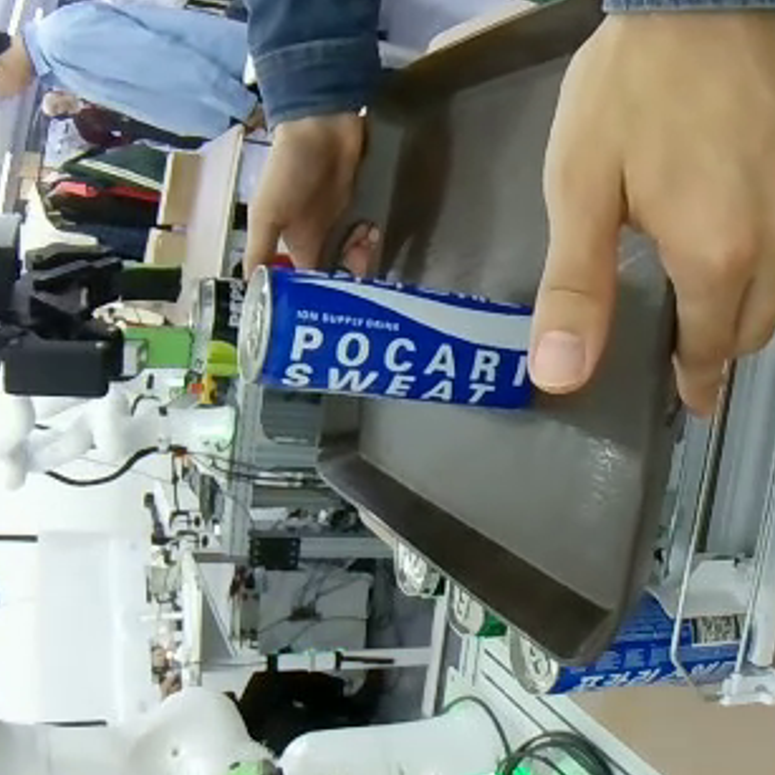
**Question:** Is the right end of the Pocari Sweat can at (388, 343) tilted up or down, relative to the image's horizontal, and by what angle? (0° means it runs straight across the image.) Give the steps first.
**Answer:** Ends: right (536, 363); left (239, 325)
Result: down by 7°

